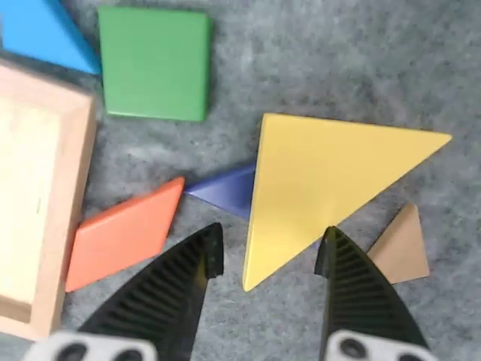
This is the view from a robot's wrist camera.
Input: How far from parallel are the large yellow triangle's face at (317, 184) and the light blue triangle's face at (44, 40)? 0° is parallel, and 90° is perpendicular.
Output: 7 deg
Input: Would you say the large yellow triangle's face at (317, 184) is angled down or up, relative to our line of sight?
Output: Down
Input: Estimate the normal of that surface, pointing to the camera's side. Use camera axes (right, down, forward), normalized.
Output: x=0.02, y=0.35, z=-0.94
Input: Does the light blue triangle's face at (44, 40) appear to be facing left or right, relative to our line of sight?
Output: Left
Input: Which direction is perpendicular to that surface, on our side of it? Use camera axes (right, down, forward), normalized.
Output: x=-0.11, y=0.36, z=-0.93
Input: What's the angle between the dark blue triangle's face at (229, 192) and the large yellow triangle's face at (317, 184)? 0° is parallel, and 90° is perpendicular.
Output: 3 deg
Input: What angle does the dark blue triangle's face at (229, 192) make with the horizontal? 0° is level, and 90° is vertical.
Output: 1 deg
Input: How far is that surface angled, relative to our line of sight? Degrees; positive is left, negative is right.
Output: 3
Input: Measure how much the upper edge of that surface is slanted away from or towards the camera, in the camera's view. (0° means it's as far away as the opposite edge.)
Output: 25 deg towards the camera
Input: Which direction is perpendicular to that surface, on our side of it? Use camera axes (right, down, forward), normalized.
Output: x=-0.01, y=0.39, z=-0.92
